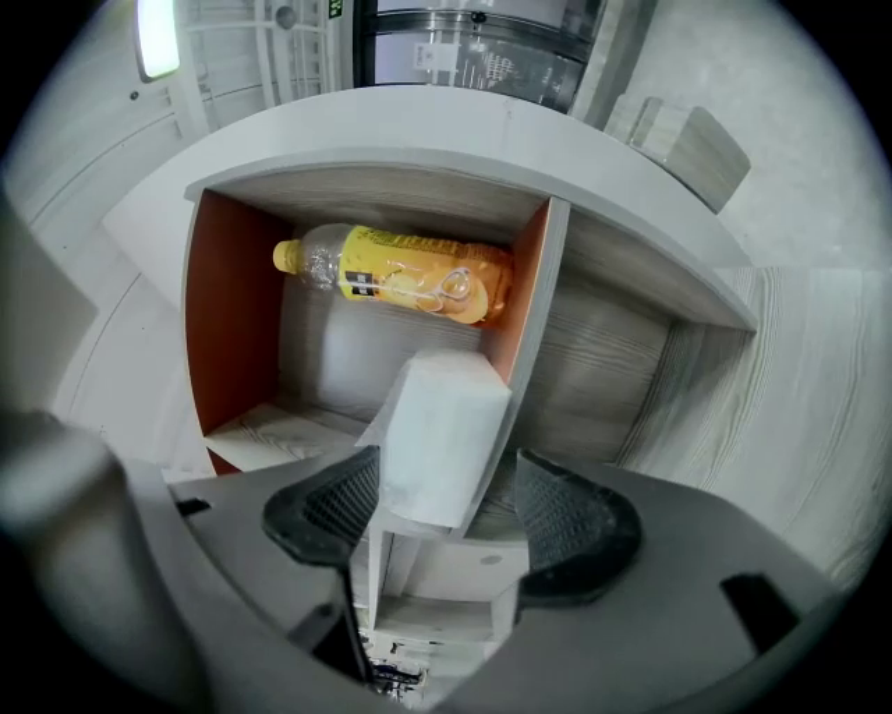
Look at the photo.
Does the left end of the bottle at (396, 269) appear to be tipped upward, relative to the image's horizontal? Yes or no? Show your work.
Ends: left (273, 250); right (507, 297)
Result: Yes

